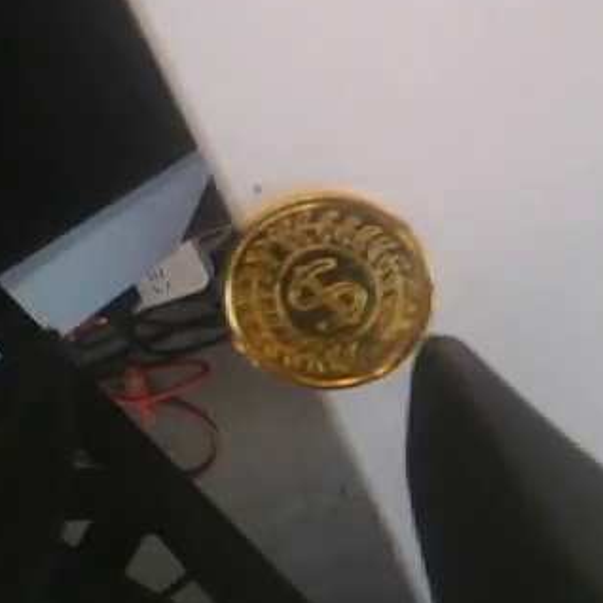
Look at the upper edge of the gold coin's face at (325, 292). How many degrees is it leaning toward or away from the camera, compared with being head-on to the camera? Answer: Toward the camera by 14 deg.
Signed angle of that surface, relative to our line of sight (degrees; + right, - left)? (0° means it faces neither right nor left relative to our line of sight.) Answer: 4
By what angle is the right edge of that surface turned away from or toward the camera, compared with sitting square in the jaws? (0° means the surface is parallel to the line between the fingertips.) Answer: Toward the camera by 2 deg.
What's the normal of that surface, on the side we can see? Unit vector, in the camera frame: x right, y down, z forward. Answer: x=0.05, y=0.26, z=-0.97
